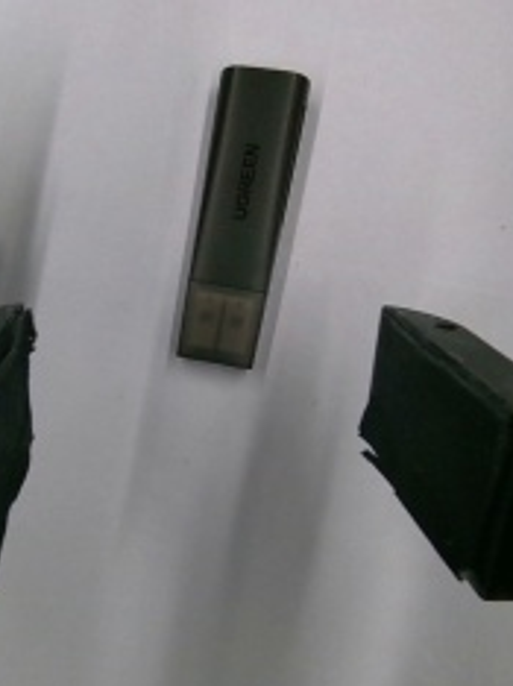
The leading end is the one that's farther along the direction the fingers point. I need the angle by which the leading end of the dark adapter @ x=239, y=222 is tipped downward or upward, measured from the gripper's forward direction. 73 deg upward
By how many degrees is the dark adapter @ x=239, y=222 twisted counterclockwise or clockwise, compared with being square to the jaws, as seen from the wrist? 10 deg clockwise
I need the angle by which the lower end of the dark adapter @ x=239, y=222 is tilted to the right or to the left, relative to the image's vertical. 10 deg to the left
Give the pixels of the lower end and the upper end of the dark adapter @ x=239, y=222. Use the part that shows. x=215, y=362 and x=266, y=68
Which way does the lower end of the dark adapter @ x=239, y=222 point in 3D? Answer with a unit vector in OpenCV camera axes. x=-0.17, y=0.98, z=-0.01
